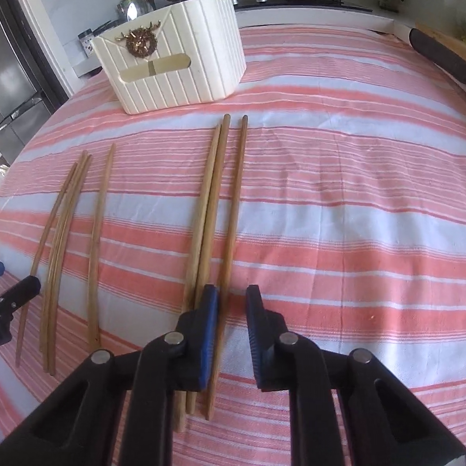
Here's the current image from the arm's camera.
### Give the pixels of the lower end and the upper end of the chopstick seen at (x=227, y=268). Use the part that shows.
(x=209, y=420) and (x=245, y=115)

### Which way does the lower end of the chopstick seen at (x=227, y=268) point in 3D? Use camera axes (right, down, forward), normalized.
[-0.10, 0.86, -0.49]

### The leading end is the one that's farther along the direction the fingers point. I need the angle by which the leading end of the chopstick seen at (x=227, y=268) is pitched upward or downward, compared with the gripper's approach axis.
Upward by 44°

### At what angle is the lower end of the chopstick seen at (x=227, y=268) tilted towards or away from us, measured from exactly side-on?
Towards us by 33°

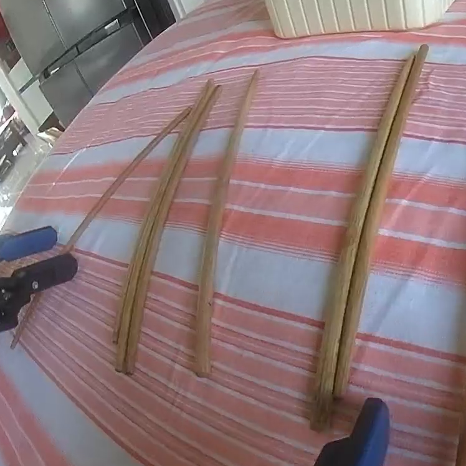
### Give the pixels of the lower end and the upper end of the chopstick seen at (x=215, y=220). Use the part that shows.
(x=200, y=376) and (x=257, y=70)

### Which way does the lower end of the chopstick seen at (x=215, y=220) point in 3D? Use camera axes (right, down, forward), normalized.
[-0.10, 0.78, -0.62]

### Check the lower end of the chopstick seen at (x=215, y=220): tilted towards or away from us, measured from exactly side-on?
Towards us

